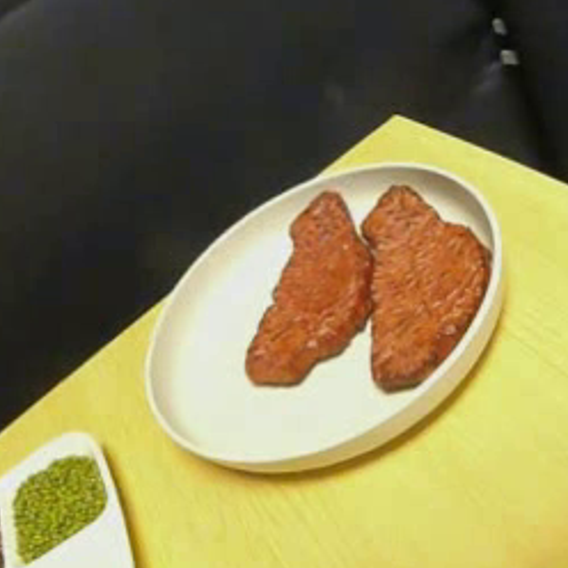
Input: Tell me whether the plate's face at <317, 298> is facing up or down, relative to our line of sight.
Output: Up.
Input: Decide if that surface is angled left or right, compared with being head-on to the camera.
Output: Left.
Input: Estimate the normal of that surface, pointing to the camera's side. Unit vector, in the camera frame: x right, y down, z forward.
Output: (-0.59, -0.57, -0.57)
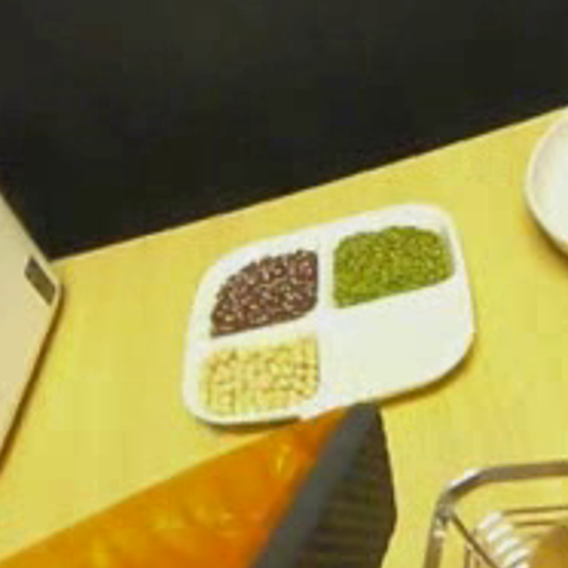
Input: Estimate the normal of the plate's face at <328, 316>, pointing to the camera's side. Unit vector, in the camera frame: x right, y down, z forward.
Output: (-0.39, -0.72, -0.58)
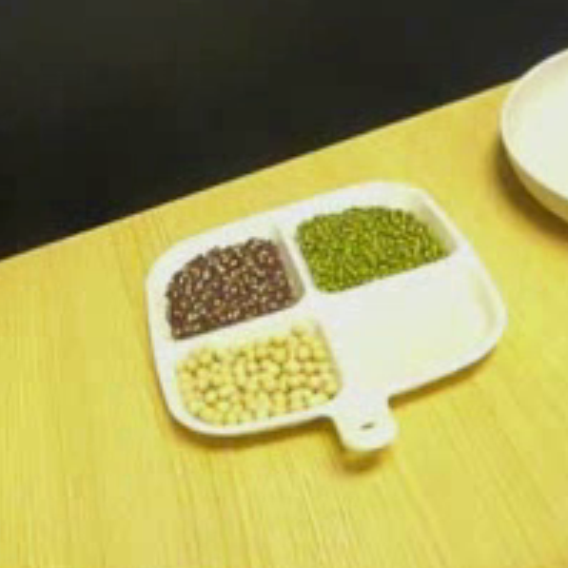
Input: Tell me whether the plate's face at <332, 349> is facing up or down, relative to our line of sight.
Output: Up.
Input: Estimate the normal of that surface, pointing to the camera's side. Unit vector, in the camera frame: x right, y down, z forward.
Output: (-0.23, -0.75, -0.62)
